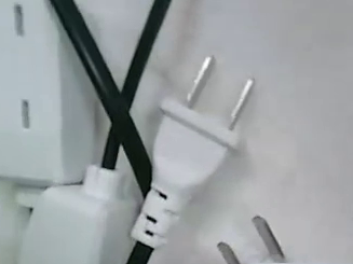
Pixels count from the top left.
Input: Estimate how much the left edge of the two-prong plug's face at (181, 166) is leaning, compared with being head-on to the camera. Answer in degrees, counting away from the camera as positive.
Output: 11
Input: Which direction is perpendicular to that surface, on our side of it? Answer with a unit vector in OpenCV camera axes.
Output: (-0.19, -0.02, -0.98)
